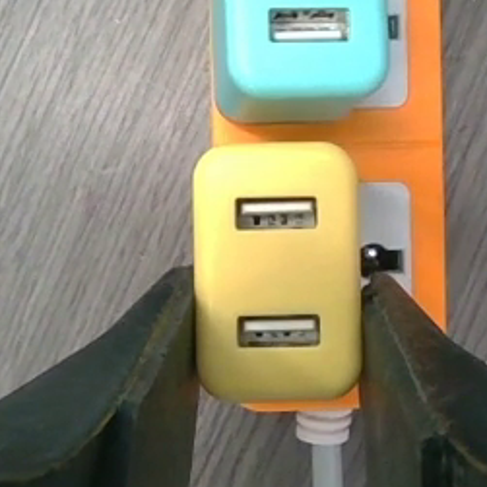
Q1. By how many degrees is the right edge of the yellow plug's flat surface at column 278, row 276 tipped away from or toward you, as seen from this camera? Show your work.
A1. Normal (right, down, forward): (-0.01, 0.11, -0.99)
Result: Away by 2°

